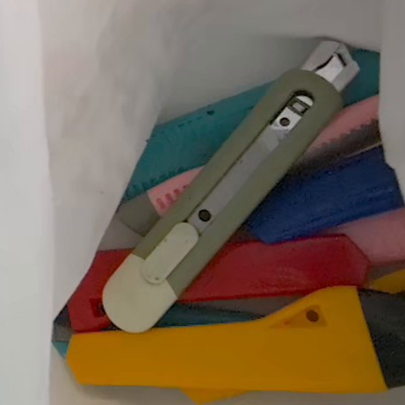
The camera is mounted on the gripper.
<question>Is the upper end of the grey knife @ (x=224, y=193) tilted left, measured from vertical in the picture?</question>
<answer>no</answer>
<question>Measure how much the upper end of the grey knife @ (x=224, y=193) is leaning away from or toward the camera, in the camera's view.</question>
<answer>2° away</answer>
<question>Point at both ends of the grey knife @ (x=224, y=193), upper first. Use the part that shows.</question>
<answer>(x=347, y=46) and (x=114, y=323)</answer>
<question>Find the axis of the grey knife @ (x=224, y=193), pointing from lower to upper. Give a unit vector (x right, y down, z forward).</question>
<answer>[0.62, -0.78, 0.01]</answer>
